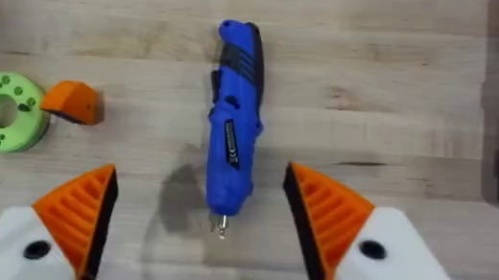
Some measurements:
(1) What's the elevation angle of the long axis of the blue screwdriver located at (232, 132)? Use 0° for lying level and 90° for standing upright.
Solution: 3 degrees.
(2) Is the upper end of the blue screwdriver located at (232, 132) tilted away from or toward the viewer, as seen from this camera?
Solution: Away.
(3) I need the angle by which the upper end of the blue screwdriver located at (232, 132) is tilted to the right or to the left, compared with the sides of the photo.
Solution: 7 degrees right.
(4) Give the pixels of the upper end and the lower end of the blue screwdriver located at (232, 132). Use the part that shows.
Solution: (246, 21) and (219, 238)
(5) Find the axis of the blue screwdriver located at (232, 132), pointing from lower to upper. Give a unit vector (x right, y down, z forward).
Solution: (0.11, -0.98, 0.18)
